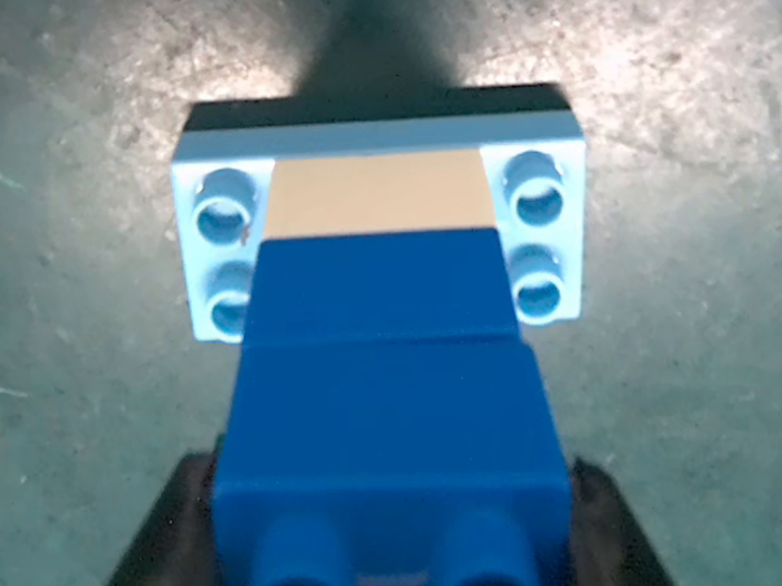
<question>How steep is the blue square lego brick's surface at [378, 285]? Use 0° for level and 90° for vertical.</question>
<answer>89 degrees.</answer>
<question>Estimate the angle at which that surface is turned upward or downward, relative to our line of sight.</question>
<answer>54 degrees upward.</answer>
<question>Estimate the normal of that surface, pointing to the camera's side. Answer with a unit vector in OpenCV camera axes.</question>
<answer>[-0.02, -0.80, -0.60]</answer>
